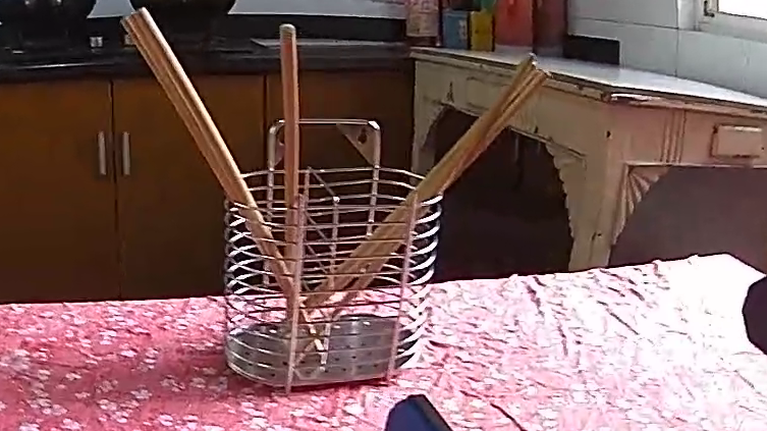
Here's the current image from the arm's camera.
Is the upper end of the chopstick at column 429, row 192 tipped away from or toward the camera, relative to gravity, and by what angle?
away by 3°

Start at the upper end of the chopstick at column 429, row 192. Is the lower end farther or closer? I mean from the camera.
farther

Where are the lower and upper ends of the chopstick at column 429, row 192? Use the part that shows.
column 310, row 314 and column 539, row 64

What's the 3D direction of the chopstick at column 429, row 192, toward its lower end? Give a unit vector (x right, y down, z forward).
(-0.68, 0.70, 0.22)

